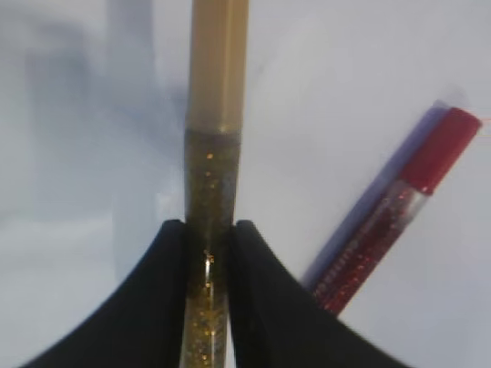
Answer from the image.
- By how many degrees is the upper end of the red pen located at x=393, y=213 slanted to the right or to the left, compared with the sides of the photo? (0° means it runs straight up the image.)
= to the right by 38 degrees
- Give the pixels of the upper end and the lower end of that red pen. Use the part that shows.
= x=470, y=114 and x=320, y=306
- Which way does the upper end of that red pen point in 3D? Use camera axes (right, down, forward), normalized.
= (0.55, -0.80, -0.23)
